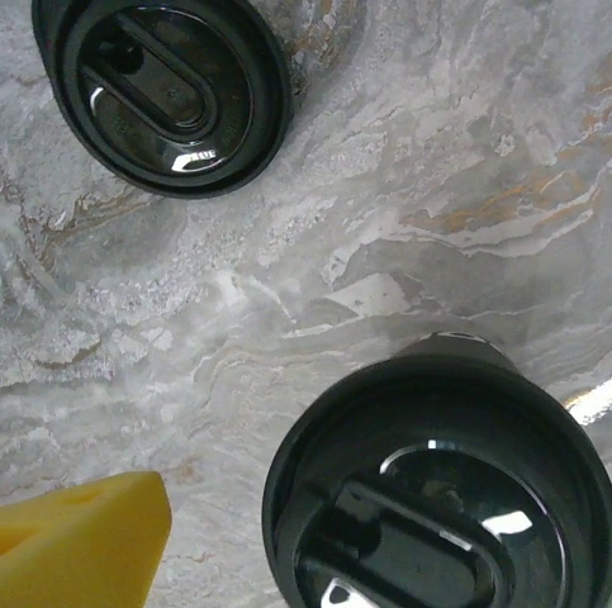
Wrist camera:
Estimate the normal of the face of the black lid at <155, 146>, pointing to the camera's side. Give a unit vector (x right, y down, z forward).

[0.02, 0.52, -0.85]

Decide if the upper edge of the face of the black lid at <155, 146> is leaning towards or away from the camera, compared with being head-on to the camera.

Towards

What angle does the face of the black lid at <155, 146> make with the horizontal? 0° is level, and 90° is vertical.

30°

